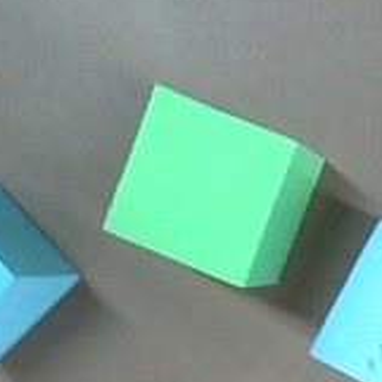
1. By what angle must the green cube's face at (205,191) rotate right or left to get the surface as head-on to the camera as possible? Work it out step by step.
Normal (right, down, forward): (-0.29, -0.07, -0.95)
Result: Turn it right by 16 degrees.
